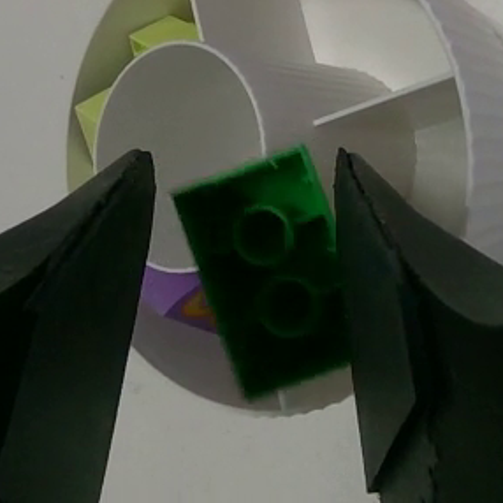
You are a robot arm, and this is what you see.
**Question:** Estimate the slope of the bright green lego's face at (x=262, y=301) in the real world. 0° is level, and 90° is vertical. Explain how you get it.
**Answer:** Normal (right, down, forward): (-0.04, 0.12, -0.99)
Up: (-0.58, 0.11, -0.80)
Result: 33 degrees

